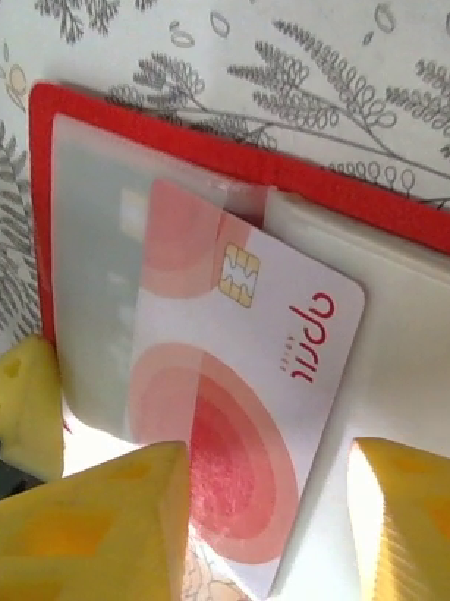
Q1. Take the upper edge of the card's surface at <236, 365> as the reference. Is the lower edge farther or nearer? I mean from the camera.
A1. farther

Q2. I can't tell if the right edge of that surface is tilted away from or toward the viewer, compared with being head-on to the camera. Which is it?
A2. toward

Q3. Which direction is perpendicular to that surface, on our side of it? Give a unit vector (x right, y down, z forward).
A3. [-0.64, 0.31, -0.70]

